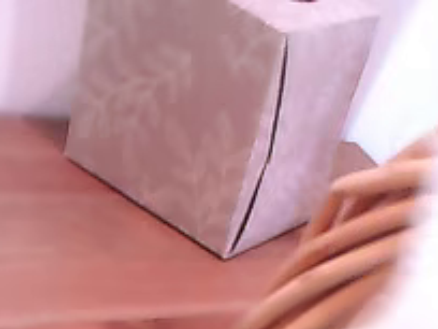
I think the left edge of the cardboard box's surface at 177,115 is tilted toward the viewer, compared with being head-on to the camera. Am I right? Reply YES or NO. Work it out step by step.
Normal (right, down, forward): [-0.58, 0.22, -0.78]
Result: NO
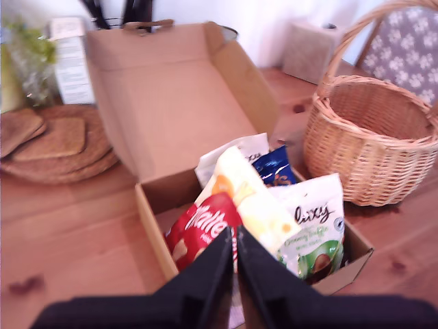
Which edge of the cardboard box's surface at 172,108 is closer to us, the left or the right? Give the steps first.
Normal (right, down, forward): [0.21, -0.56, -0.80]
Result: Left
